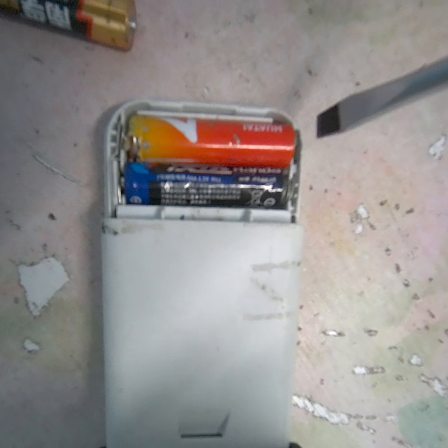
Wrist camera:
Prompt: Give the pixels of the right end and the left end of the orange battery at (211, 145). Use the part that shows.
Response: (294, 151) and (128, 139)

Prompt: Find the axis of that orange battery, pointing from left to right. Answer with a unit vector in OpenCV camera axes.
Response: (0.99, 0.06, 0.16)

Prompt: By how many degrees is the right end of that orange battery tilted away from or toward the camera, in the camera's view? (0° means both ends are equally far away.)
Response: away by 6 deg

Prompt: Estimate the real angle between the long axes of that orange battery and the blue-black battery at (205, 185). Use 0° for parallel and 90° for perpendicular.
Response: 4 deg

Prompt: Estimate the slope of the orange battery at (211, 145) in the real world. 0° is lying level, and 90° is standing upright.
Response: 0 deg

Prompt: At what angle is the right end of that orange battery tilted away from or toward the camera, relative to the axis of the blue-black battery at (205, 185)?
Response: toward by 3 deg

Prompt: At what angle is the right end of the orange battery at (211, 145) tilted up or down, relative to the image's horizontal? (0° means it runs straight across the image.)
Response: down by 4 deg

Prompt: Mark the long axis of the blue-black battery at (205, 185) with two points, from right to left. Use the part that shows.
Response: (288, 186) and (122, 185)

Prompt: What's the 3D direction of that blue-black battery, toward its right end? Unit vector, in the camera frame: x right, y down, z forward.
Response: (0.98, 0.00, 0.20)

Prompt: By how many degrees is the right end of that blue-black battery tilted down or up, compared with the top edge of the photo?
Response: 0 deg

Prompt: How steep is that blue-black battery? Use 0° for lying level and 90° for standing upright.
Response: 2 deg

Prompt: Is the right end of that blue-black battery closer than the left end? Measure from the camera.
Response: no

